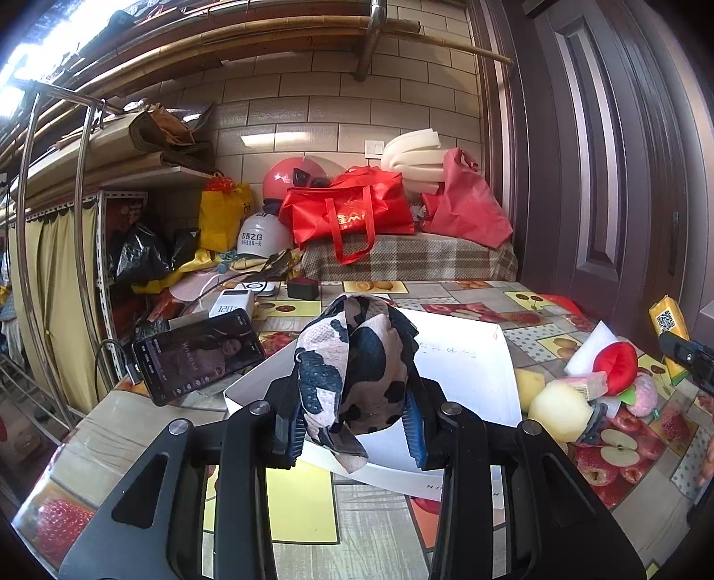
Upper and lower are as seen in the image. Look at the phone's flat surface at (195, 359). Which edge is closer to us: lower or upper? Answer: the lower edge
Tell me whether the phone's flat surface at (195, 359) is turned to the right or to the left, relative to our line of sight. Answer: to the right
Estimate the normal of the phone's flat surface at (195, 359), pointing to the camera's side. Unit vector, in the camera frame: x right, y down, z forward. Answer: (0.71, -0.42, -0.57)
